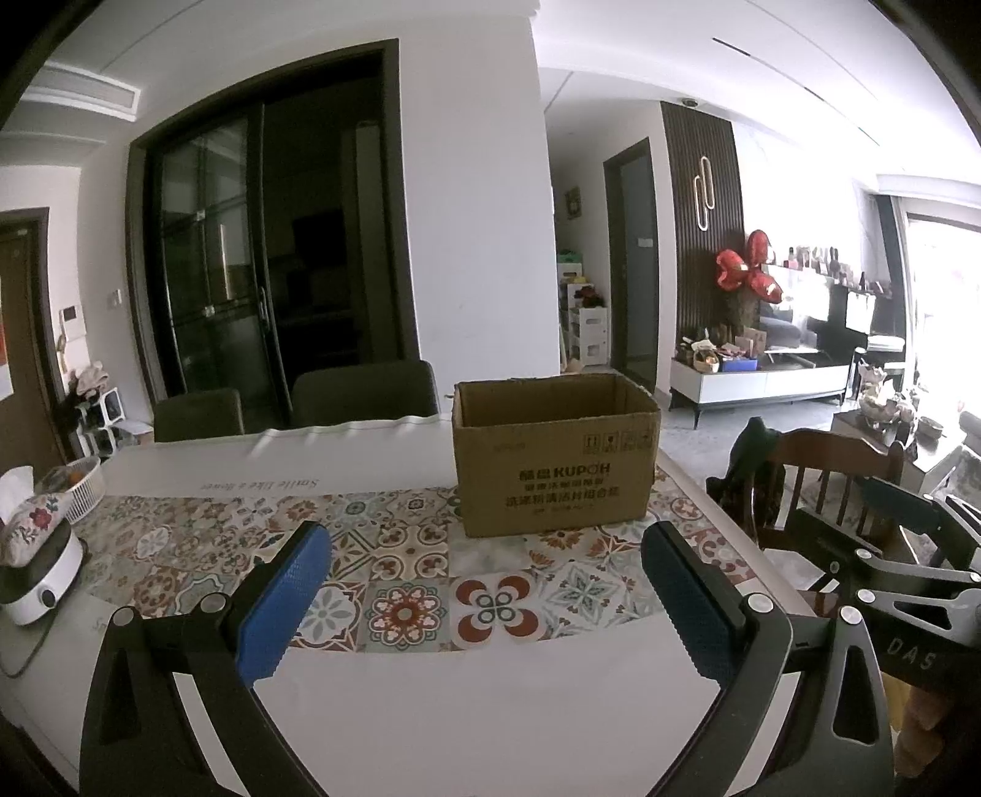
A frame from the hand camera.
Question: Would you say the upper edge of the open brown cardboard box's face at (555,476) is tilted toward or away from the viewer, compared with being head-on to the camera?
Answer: toward

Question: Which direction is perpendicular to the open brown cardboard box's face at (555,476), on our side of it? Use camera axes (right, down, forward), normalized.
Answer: (0.03, 0.37, -0.93)

